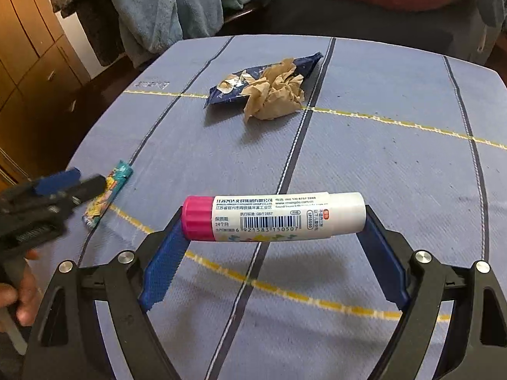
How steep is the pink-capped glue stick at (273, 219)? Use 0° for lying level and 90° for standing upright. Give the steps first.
Ends: left (181, 219); right (366, 212)
Axis, right to left (right, down, forward): (-0.99, 0.04, 0.12)
Up: (-0.23, -0.47, -0.85)
Result: 7°
